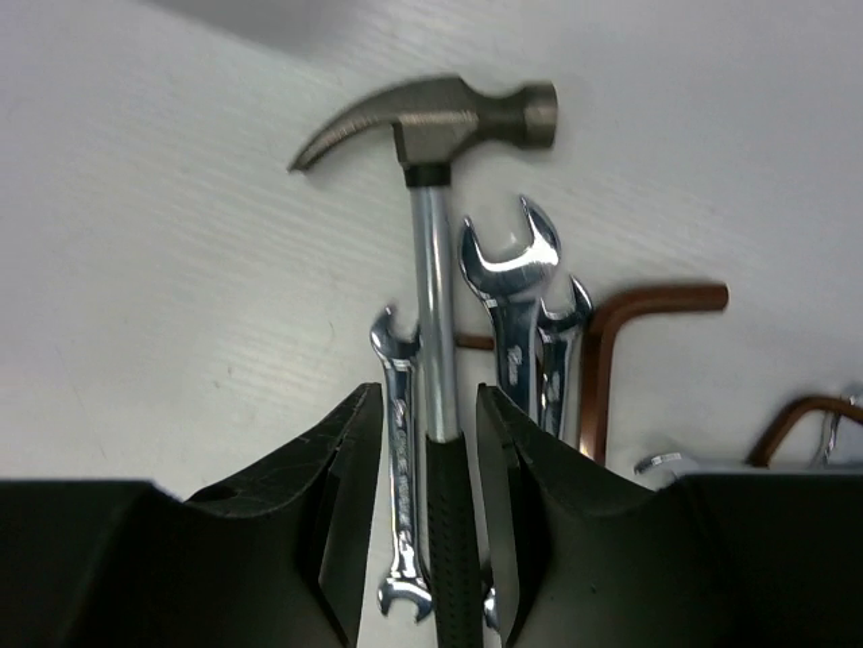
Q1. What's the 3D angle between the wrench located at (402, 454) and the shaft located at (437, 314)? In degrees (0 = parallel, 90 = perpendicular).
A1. 2 degrees.

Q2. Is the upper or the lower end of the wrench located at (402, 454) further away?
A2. Lower.

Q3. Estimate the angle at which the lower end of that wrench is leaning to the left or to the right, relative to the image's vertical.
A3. 3 degrees right.

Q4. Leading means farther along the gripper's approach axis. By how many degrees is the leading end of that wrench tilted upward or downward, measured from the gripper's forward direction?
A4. 57 degrees up.

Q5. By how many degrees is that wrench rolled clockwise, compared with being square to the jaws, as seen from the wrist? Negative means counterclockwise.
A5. -2

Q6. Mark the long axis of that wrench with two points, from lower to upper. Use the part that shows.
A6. (411, 622) and (393, 306)

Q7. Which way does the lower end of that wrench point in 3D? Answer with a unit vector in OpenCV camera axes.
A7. [0.03, 0.96, 0.29]

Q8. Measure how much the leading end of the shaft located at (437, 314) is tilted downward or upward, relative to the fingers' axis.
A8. 59 degrees up.

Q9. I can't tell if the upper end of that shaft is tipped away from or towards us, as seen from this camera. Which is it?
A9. Towards.

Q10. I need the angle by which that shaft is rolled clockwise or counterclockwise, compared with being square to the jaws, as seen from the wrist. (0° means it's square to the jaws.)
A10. 3 degrees CCW.

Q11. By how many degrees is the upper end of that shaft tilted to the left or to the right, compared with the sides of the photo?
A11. 3 degrees left.

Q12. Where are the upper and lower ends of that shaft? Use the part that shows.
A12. (430, 186) and (443, 442)

